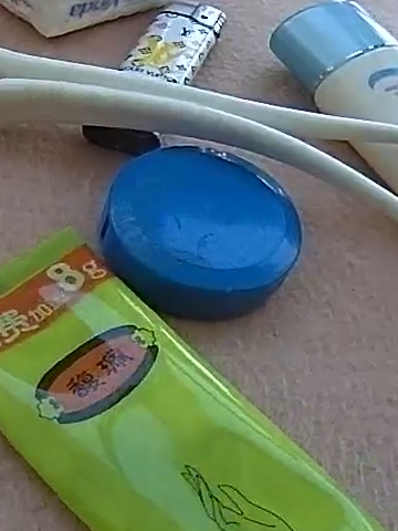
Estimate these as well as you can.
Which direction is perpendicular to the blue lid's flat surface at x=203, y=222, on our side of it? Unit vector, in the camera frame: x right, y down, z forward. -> [0.26, -0.60, -0.75]
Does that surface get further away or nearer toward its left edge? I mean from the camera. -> nearer
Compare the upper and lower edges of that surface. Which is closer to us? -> lower
